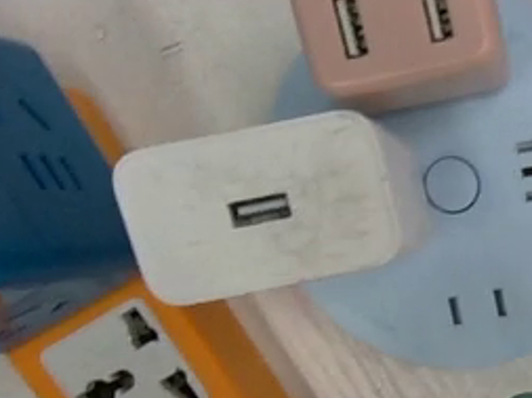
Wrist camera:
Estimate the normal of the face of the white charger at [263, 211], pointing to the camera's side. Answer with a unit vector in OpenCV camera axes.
[-0.29, 0.00, -0.96]
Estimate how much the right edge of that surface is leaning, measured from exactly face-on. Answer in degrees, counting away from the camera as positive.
-17
